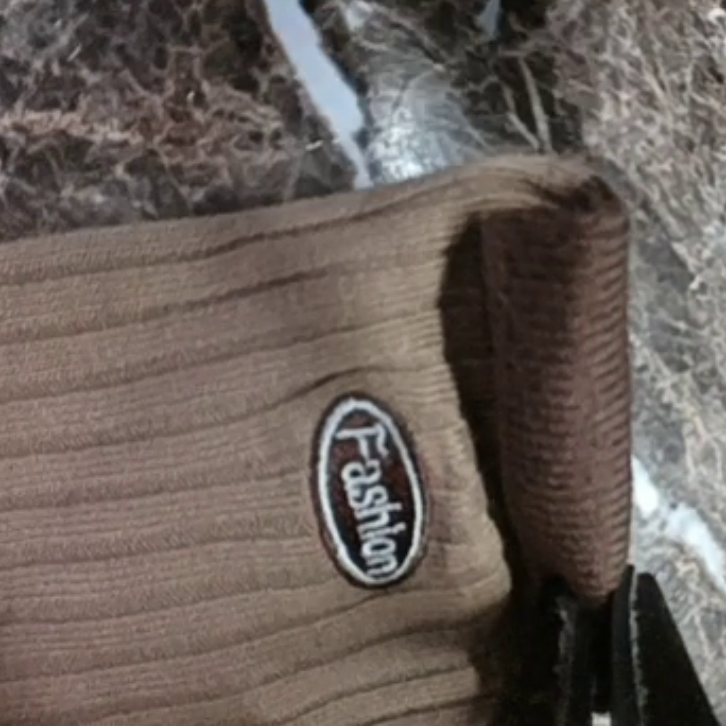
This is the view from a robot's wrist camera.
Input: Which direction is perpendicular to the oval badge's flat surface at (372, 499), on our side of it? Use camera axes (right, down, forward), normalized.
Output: x=0.31, y=0.11, z=-0.95
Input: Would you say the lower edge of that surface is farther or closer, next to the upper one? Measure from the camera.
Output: farther
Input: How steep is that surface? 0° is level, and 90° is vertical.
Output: 4 deg
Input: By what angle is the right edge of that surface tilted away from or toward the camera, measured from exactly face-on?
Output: 19 deg away
